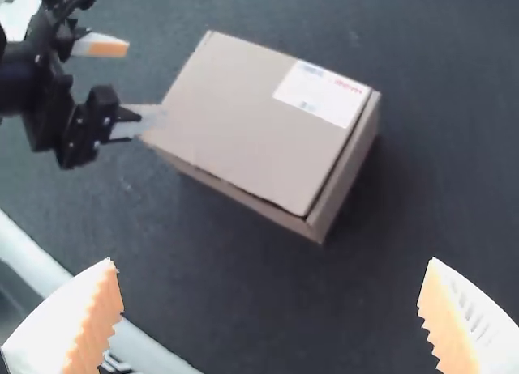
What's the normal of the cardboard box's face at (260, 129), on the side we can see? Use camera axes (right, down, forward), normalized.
(-0.21, -0.27, -0.94)
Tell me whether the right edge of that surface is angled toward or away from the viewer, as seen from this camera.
toward the viewer
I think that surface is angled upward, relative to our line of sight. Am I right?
yes
